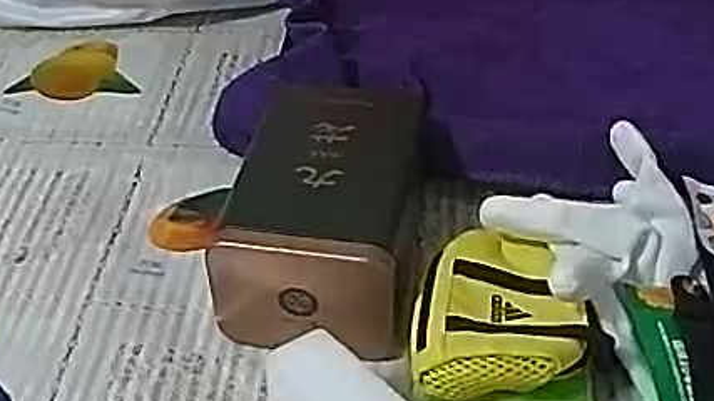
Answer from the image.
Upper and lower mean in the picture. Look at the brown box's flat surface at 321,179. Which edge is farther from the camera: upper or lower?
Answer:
upper
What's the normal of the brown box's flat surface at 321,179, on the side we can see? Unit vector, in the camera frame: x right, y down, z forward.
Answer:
x=-0.03, y=-0.75, z=-0.66
